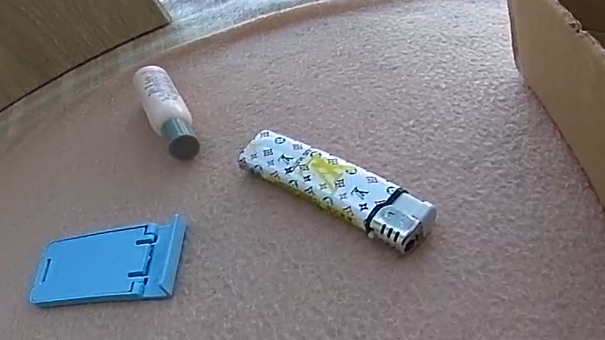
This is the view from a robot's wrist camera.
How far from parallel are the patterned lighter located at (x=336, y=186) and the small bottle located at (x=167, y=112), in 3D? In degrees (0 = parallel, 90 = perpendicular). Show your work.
Ends: right (x=425, y=238); left (x=243, y=144)
Axis, left to right (right, down, forward): x=0.75, y=0.33, z=-0.57
Other ends: upper (x=143, y=67); lower (x=190, y=159)
Other axis, lower to upper: x=-0.37, y=-0.70, z=0.61
Result: 31°.
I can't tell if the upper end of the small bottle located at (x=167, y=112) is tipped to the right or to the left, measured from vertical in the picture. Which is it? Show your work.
Ends: upper (x=143, y=67); lower (x=190, y=159)
Result: Left.
